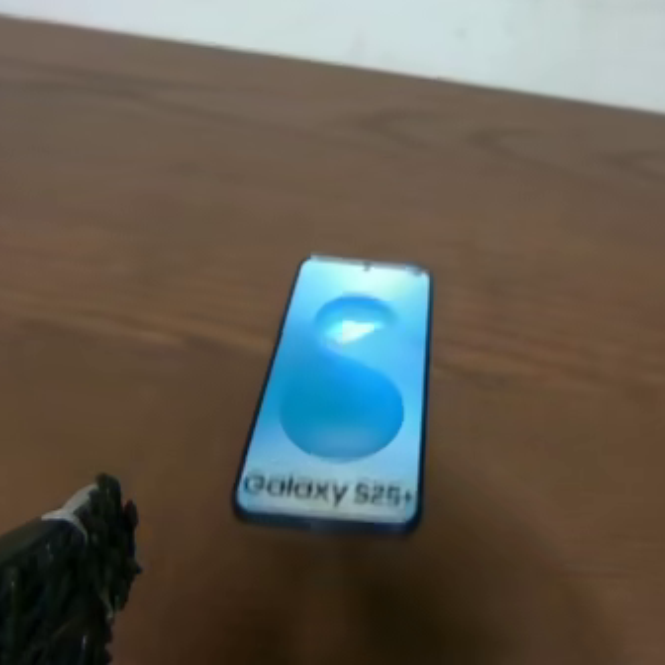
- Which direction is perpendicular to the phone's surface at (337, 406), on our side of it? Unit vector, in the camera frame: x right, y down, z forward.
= (0.00, -0.70, -0.72)
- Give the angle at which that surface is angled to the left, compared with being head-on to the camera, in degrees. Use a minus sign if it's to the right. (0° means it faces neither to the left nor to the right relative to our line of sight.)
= 0
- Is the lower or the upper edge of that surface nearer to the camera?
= The lower edge.
